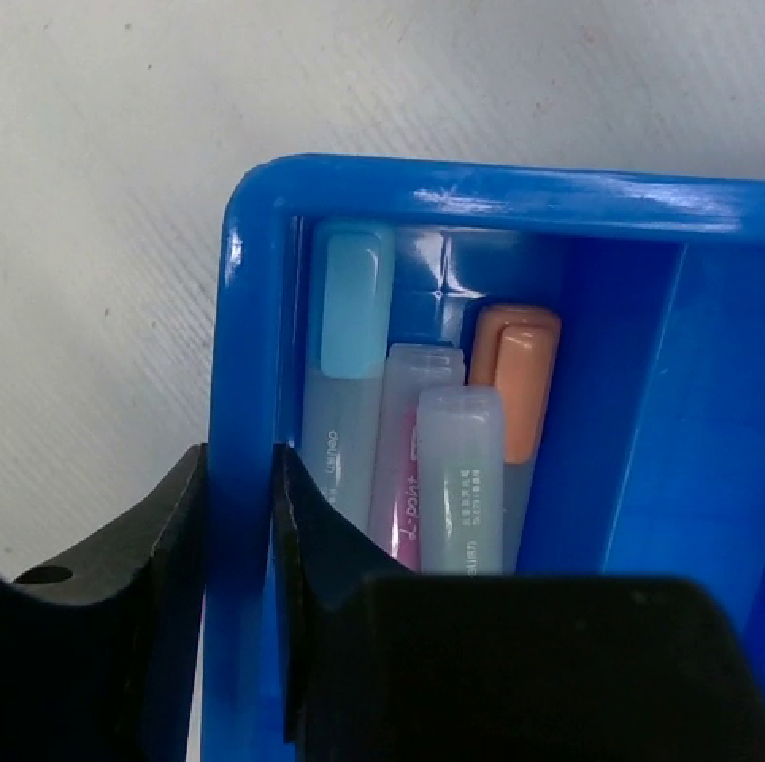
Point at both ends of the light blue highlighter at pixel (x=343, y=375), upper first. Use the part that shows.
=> (x=354, y=220) and (x=332, y=528)
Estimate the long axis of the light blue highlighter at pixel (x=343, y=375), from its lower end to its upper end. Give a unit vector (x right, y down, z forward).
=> [0.09, -0.94, -0.33]
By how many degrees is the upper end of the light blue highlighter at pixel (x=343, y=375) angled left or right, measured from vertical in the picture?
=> 4° right.
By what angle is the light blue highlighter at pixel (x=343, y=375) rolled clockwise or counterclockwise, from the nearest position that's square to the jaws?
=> 1° clockwise.
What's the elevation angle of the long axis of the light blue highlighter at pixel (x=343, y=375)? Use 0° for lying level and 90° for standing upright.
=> 4°.
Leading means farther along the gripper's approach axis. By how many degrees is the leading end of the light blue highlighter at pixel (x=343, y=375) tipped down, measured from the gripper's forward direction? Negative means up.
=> -60
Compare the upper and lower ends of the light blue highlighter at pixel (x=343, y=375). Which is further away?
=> The lower end.
